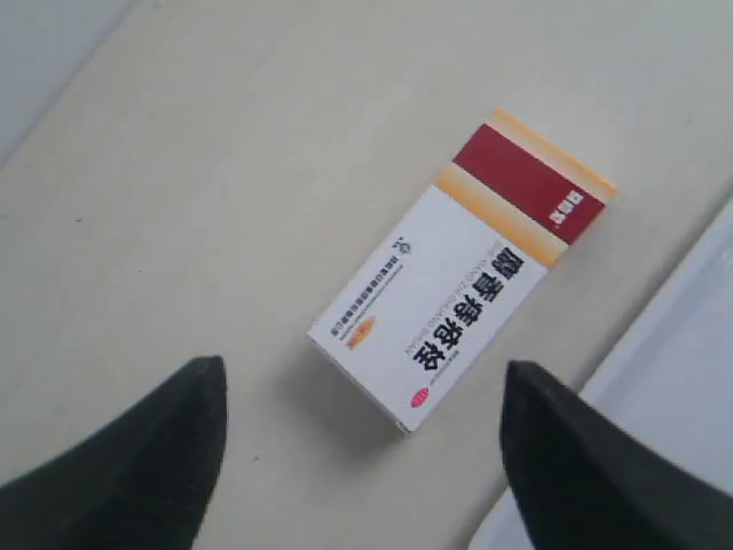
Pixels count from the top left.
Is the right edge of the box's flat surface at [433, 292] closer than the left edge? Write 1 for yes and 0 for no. 1
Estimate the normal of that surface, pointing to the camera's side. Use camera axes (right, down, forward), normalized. [-0.26, -0.15, -0.95]
